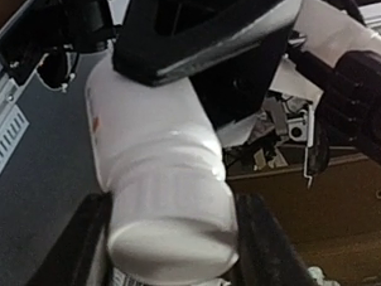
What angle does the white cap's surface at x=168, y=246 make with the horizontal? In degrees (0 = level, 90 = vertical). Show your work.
Normal (right, down, forward): x=0.05, y=0.65, z=-0.76
Up: x=0.94, y=-0.11, z=-0.33
Result: 77 degrees
